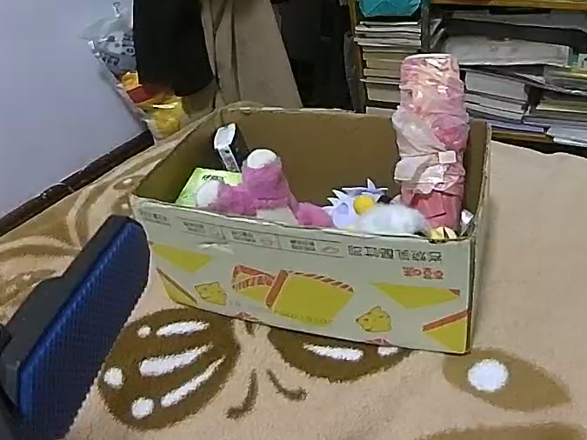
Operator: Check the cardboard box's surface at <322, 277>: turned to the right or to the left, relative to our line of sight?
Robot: left
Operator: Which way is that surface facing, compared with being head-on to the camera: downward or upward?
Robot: down
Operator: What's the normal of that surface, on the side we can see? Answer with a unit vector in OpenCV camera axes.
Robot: x=-0.35, y=0.64, z=-0.68
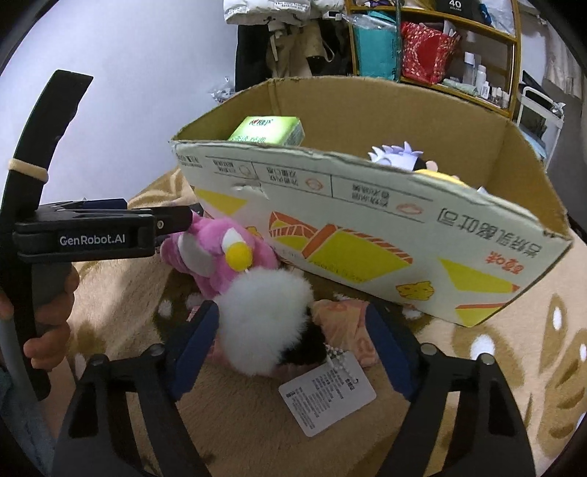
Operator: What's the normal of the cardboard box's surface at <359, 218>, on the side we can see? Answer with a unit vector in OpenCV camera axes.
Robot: x=-0.45, y=0.76, z=-0.47
